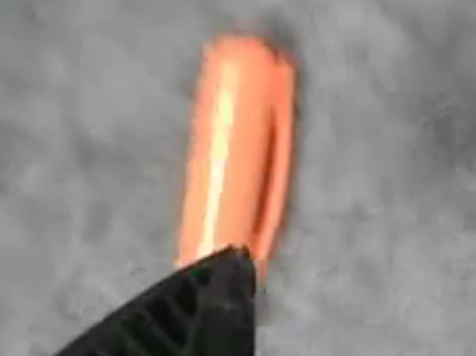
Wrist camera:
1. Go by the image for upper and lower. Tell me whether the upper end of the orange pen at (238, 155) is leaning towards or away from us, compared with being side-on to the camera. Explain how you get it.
Ends: upper (253, 36); lower (222, 275)
Axis, lower to upper (right, down, forward): [0.12, -0.96, -0.27]
Result: Towards
